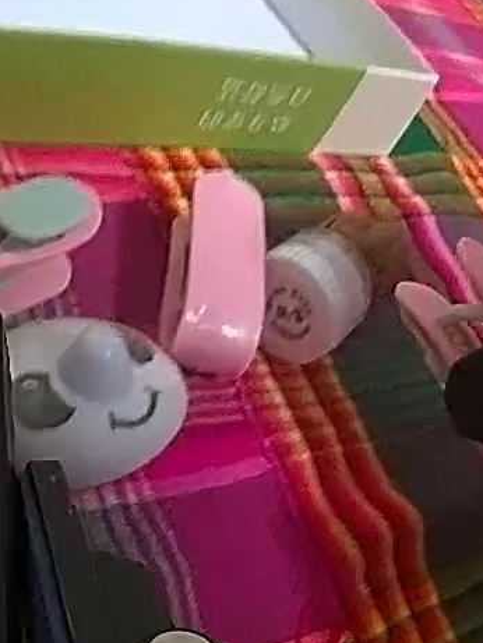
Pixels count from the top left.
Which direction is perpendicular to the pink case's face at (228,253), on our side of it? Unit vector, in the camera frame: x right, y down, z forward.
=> x=0.41, y=-0.55, z=-0.73
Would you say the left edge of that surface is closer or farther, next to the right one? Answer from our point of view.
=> closer
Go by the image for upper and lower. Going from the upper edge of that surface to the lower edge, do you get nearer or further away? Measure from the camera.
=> nearer
